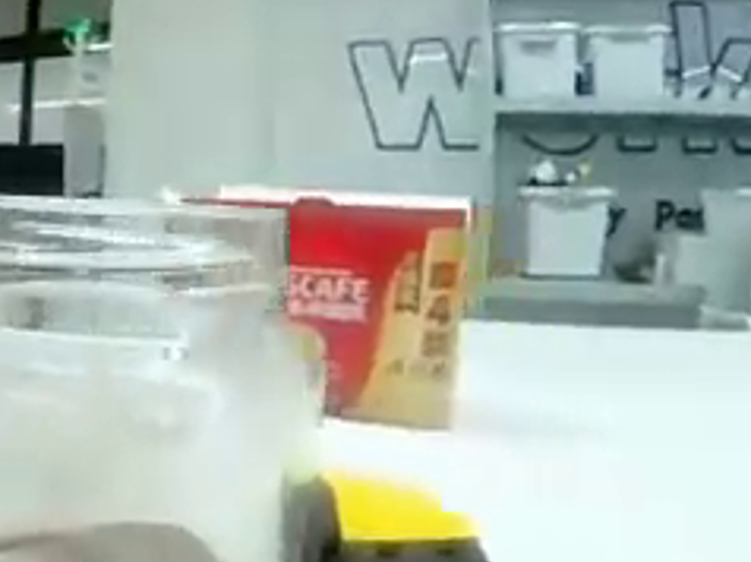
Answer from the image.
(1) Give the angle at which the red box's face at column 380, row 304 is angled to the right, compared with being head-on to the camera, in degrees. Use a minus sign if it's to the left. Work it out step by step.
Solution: Normal (right, down, forward): [-0.19, 0.11, -0.98]
Result: -10
